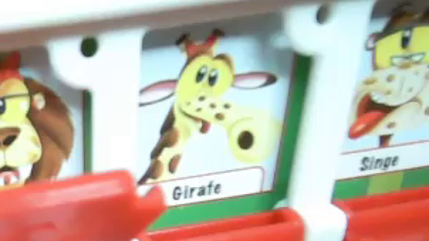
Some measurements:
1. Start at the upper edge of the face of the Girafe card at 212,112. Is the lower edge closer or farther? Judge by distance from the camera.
farther
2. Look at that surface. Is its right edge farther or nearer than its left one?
farther
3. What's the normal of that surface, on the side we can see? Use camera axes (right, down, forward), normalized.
x=0.49, y=0.26, z=-0.83
